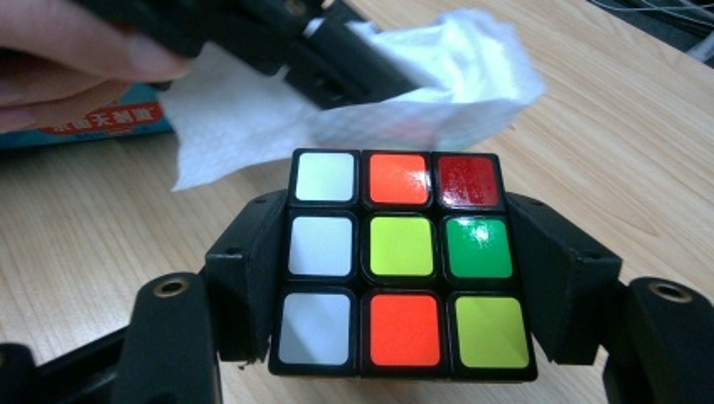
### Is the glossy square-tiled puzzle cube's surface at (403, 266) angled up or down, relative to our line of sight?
Up.

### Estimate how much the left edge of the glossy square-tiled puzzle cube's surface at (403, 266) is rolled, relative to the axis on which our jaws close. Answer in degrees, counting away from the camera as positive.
0

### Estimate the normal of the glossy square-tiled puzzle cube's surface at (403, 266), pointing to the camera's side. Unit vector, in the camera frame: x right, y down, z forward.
(0.01, -0.46, -0.89)

